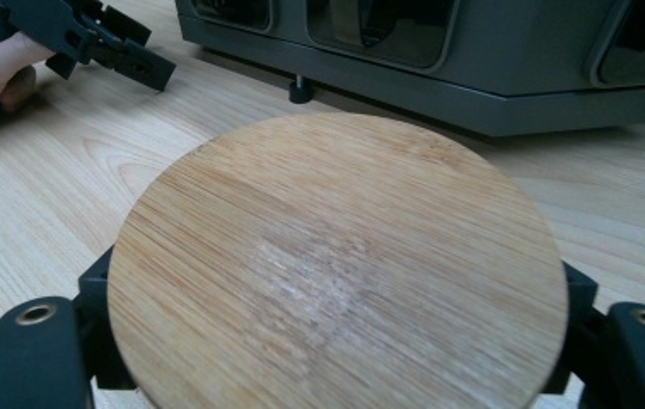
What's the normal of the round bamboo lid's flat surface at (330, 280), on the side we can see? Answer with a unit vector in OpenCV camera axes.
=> [0.02, -0.71, -0.71]
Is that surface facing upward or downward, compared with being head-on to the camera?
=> upward
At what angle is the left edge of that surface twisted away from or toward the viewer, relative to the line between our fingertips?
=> 4 degrees away from the viewer
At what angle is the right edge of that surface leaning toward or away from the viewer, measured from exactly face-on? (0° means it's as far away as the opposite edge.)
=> 3 degrees away from the viewer
